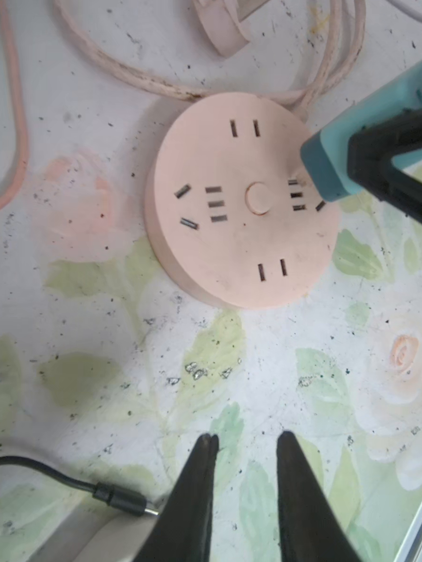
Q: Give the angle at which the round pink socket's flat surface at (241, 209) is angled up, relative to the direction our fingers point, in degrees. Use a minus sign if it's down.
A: 32
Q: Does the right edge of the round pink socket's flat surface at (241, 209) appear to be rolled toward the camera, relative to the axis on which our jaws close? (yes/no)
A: no
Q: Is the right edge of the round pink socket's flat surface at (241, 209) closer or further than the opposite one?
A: further
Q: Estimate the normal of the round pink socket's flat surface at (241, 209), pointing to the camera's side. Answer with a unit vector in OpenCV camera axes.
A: (0.31, -0.06, -0.95)
